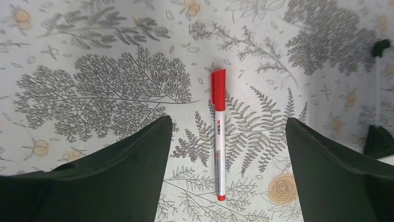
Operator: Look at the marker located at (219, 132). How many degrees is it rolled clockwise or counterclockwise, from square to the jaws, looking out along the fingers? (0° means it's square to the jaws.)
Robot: 1 degree counterclockwise
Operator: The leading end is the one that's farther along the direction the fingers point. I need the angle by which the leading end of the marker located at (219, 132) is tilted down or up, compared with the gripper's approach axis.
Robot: 49 degrees up
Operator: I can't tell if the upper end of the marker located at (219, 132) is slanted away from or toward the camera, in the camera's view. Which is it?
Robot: Toward
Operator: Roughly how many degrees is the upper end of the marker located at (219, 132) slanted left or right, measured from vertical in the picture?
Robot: 1 degree left
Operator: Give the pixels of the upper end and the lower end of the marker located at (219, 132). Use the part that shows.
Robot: (219, 69) and (220, 200)
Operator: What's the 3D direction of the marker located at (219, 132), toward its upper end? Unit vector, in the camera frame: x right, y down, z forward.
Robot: x=-0.03, y=-0.97, z=-0.23
